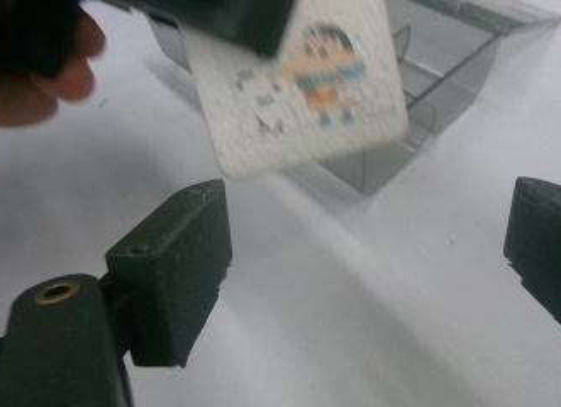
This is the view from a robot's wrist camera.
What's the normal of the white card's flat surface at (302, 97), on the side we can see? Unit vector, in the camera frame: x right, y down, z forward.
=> x=-0.05, y=0.18, z=-0.98
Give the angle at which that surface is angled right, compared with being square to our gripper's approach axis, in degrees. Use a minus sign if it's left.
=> 6
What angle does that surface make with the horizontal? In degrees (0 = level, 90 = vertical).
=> 47 deg
